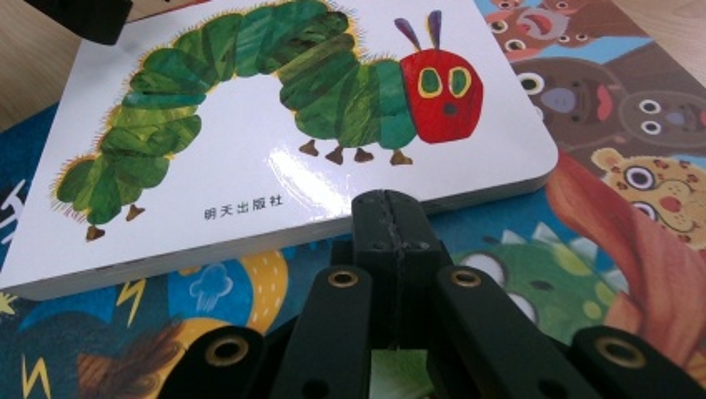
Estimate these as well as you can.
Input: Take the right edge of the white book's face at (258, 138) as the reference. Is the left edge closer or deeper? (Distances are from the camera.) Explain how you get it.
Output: Normal (right, down, forward): [-0.13, -0.47, -0.88]
Result: Deeper.
